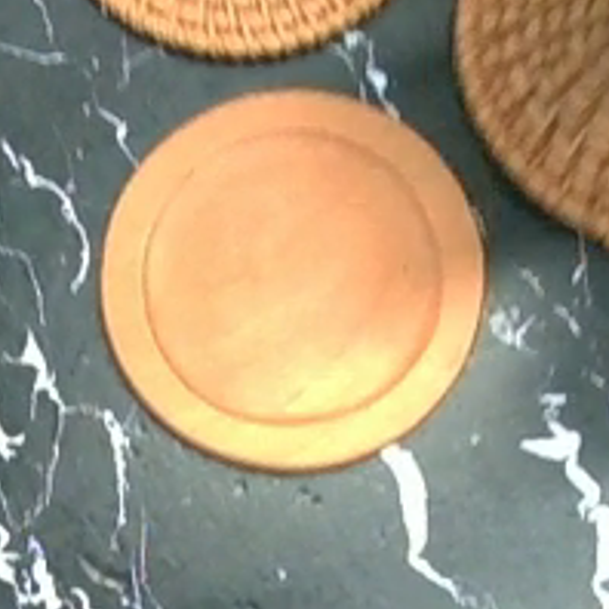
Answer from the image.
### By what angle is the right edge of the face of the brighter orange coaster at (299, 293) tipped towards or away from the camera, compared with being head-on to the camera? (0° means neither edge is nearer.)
2 deg away from the camera

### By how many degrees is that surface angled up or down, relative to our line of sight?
11 deg up

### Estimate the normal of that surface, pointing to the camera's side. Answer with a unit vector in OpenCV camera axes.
[0.04, -0.17, -0.98]

